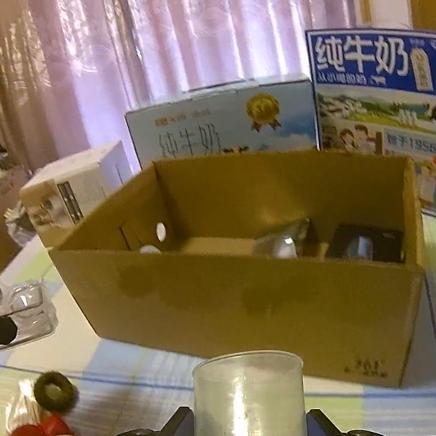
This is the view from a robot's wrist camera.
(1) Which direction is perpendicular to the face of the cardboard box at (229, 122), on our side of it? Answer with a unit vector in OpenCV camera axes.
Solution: x=-0.11, y=0.47, z=-0.87
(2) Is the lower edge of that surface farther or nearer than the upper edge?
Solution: farther
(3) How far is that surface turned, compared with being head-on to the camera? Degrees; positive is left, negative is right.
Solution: 6
